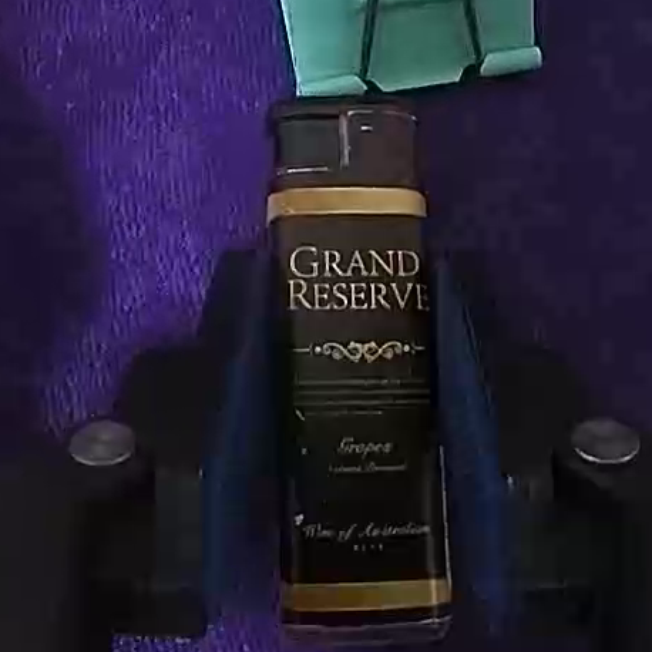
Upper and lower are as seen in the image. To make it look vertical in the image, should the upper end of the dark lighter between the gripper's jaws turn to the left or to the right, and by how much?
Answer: turn it 3° right
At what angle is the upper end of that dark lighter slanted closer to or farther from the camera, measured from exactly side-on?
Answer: 7° farther
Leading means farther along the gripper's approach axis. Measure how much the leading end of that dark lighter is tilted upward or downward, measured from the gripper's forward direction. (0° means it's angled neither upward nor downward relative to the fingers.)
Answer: 48° up
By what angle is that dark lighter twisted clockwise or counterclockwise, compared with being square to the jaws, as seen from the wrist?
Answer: 4° CCW
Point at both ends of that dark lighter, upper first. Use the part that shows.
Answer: (337, 98) and (367, 641)
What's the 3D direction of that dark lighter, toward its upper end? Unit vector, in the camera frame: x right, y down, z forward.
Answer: (-0.04, -0.99, 0.16)
